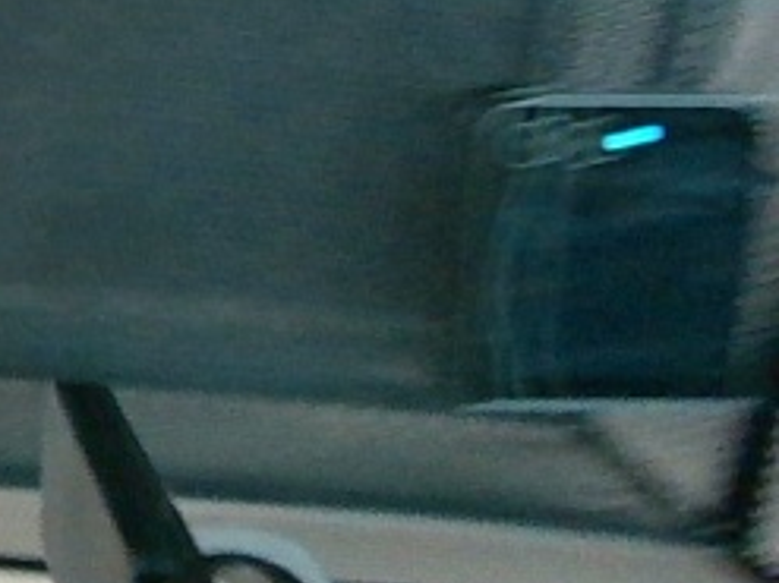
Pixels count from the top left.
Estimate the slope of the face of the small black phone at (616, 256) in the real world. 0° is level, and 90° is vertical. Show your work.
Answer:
Normal (right, down, forward): [0.40, 0.38, -0.83]
Up: [0.45, 0.38, -0.81]
Result: 3°
